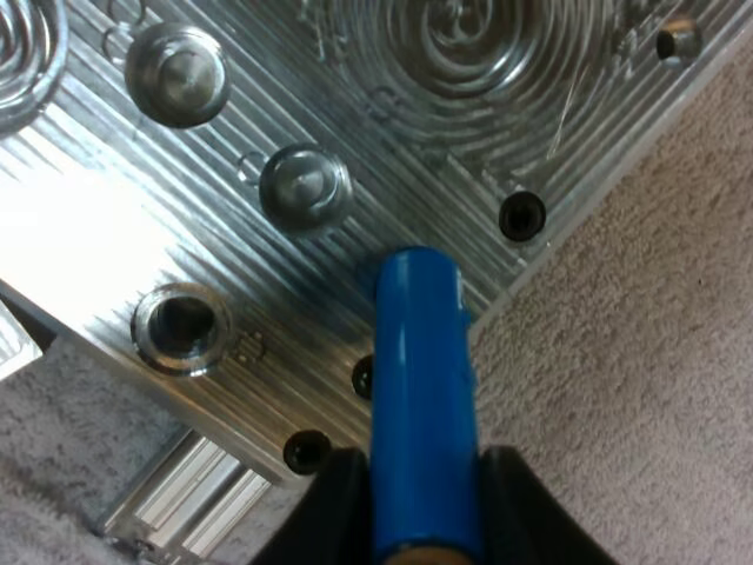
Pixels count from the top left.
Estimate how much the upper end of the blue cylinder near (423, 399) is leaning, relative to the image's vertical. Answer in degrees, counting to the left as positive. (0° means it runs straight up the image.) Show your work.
Ends: upper (421, 248); lower (426, 562)
Result: 1
